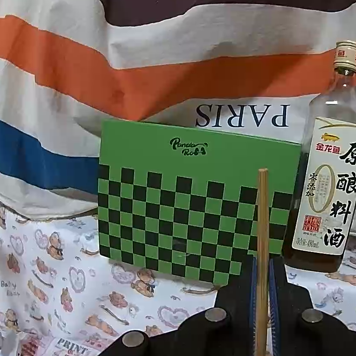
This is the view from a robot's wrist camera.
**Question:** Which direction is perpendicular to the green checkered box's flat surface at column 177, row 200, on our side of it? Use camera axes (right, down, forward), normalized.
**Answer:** x=-0.31, y=0.16, z=-0.94

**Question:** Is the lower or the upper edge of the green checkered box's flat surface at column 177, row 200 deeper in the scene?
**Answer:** lower

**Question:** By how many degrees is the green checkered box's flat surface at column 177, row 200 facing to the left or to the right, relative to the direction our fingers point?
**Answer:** 2 degrees left

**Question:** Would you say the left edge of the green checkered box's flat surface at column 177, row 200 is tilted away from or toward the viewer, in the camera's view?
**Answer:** away

